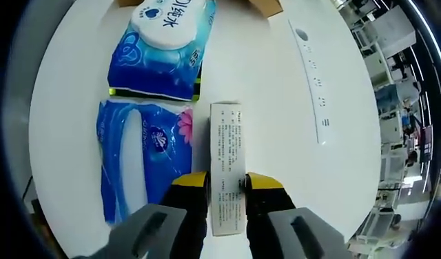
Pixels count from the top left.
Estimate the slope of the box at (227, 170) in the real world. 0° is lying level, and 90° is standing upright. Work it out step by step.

Ends: upper (225, 103); lower (229, 235)
Axis, lower to upper (right, down, forward): (-0.02, -0.99, 0.17)
Up: (0.27, -0.08, -0.96)
Result: 5°

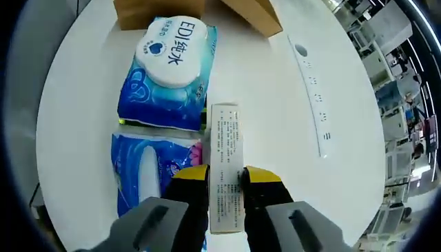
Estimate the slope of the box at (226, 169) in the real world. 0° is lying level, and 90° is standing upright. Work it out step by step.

Ends: lower (226, 233); upper (226, 104)
Axis, upper to lower (right, down, forward): (-0.03, 0.91, -0.41)
Up: (0.24, -0.18, -0.95)
Result: 13°

